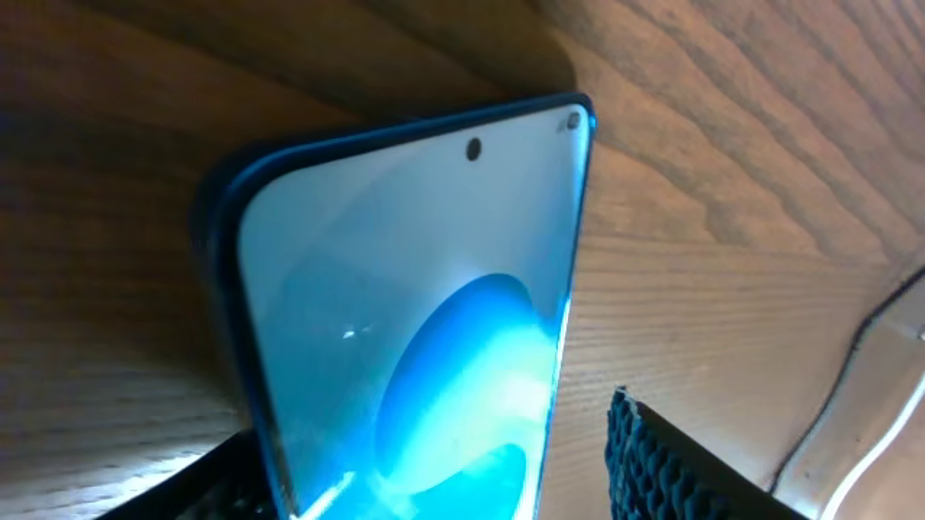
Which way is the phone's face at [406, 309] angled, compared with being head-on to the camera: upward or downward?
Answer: down
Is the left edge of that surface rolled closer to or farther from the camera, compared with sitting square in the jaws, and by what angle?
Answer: closer by 38 degrees
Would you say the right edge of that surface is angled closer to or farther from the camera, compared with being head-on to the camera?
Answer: farther
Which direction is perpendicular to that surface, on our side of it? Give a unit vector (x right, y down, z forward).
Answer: (0.61, 0.34, -0.72)
